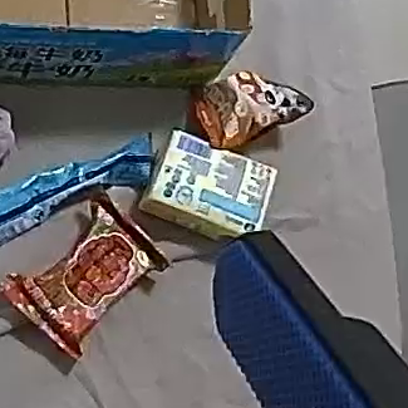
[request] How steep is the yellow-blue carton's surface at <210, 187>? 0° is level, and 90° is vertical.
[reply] 2°
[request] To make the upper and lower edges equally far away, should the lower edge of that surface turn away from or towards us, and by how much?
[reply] turn it away from us by 21°
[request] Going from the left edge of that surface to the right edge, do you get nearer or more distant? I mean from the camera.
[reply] more distant
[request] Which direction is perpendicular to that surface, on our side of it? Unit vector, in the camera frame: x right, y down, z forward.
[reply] (0.39, -0.31, -0.87)
